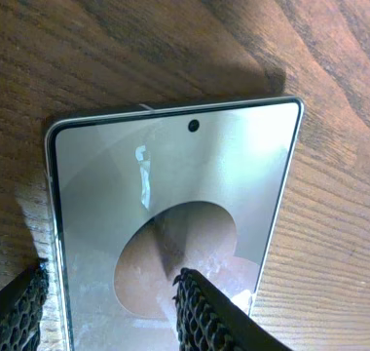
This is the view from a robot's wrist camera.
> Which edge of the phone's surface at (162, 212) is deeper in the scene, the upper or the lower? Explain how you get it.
Normal (right, down, forward): (0.50, 0.41, -0.76)
Result: lower
